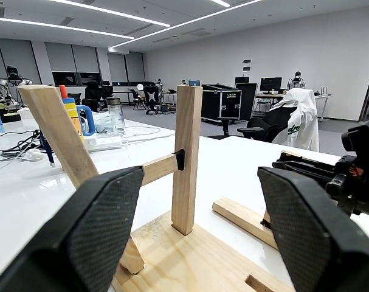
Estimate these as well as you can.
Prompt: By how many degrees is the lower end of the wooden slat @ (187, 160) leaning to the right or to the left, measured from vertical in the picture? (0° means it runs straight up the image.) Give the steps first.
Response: Ends: lower (182, 235); upper (191, 86)
Result: left by 3 deg

